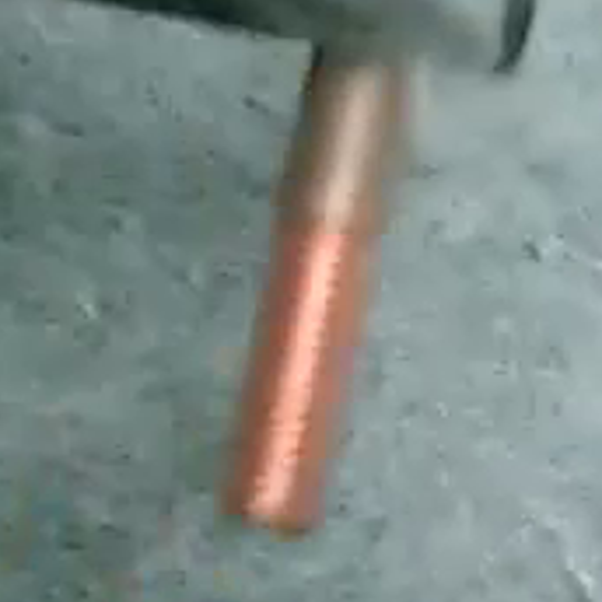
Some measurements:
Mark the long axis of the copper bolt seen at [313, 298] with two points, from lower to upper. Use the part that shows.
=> [268, 531] and [359, 53]
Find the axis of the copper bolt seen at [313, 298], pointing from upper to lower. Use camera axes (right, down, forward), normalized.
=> x=-0.20, y=0.95, z=-0.23
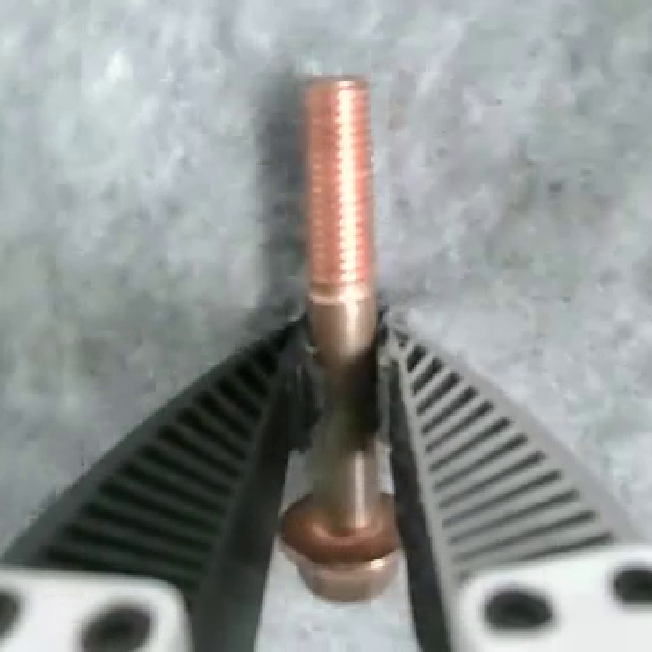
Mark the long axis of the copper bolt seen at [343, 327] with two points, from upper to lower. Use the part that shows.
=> [339, 77] and [346, 599]
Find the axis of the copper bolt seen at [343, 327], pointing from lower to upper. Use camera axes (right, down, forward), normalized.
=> x=-0.02, y=-0.94, z=-0.34
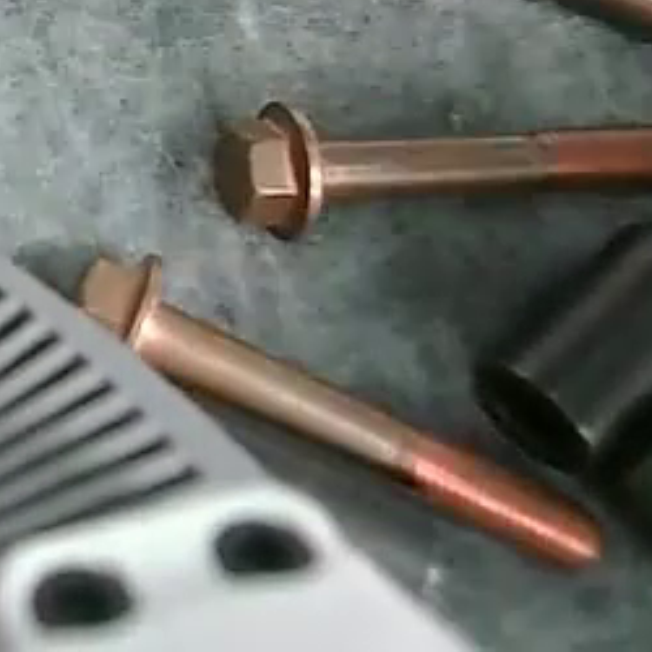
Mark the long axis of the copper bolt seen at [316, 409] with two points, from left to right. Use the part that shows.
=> [78, 287] and [599, 554]
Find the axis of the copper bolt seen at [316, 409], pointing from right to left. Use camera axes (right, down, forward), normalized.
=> x=-0.84, y=-0.41, z=-0.34
